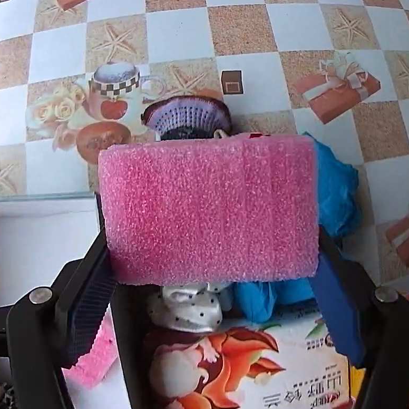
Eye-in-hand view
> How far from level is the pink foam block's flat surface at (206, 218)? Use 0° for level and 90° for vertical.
15 degrees
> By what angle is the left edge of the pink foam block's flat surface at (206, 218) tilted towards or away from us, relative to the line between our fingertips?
Away from us by 1 degree
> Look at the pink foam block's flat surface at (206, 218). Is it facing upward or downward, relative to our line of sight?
Downward
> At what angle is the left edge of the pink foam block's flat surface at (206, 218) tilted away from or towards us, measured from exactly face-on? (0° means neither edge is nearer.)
Away from us by 1 degree
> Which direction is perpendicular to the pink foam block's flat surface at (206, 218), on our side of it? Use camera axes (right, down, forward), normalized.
[-0.03, 0.21, -0.98]
